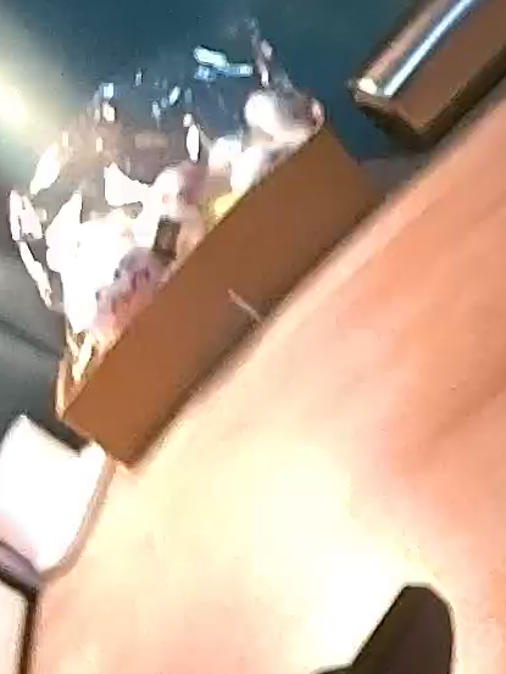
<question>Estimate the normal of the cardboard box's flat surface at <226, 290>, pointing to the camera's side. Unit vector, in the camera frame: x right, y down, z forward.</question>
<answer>x=0.13, y=0.44, z=-0.89</answer>
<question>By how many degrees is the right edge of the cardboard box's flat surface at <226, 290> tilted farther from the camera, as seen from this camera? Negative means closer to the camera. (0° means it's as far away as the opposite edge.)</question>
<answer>6</answer>
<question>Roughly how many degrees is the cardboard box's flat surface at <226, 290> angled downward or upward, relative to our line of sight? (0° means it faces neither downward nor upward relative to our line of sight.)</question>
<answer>23 degrees down</answer>
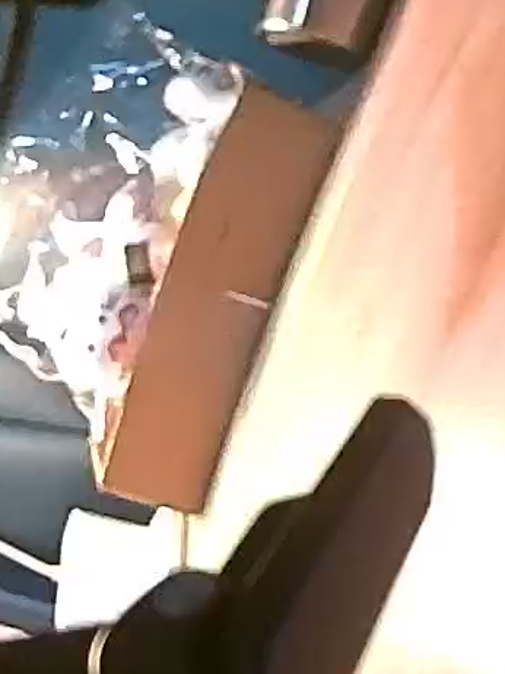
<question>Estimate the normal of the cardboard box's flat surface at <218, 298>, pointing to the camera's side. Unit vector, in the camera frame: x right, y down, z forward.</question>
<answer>x=0.20, y=0.34, z=-0.92</answer>
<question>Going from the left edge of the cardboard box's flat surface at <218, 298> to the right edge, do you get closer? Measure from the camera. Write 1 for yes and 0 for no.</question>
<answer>0</answer>
